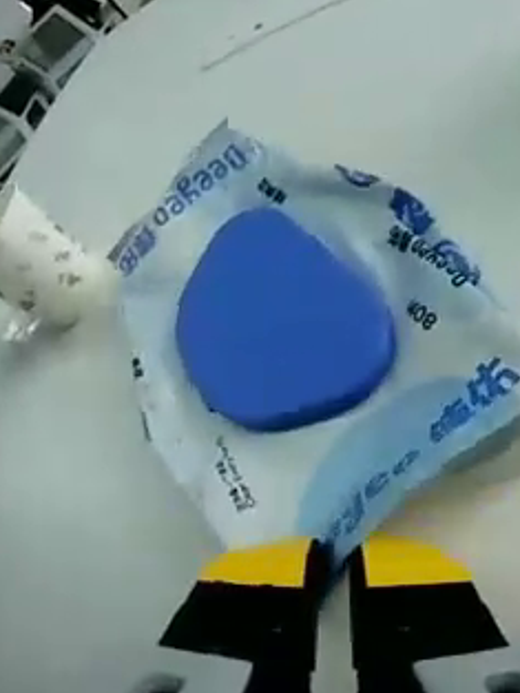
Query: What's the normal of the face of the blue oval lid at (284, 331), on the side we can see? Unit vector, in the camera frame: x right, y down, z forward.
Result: [-0.51, -0.41, -0.76]
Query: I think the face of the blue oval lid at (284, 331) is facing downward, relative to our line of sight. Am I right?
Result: nope
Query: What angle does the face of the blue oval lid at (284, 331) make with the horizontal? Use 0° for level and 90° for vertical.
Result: 4 degrees
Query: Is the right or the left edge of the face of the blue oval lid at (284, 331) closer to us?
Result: the right edge
